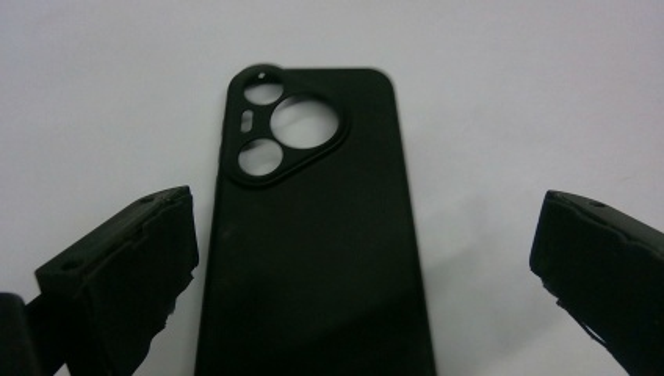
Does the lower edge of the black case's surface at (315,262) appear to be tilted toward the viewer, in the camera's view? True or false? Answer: true
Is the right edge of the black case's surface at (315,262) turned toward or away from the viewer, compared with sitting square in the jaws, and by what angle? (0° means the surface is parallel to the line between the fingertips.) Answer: away from the viewer by 2°
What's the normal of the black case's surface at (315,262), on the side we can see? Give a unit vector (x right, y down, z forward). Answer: [0.03, -0.41, -0.91]
